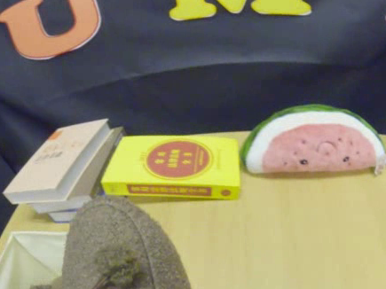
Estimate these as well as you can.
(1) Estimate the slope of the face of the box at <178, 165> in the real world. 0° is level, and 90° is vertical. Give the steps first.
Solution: Normal (right, down, forward): x=-0.03, y=-0.82, z=-0.58
Up: x=-0.16, y=-0.83, z=-0.54
Result: 7 degrees
